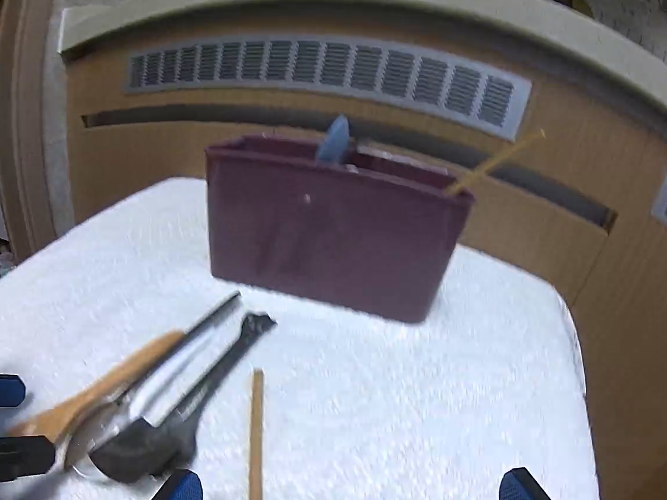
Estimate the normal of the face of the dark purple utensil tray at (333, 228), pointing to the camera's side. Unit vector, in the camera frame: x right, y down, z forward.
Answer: x=-0.21, y=0.42, z=-0.88
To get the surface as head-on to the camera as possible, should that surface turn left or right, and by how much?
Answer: turn it 13 deg right
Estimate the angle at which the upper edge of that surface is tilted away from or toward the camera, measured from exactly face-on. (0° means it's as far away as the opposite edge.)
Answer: 22 deg toward the camera
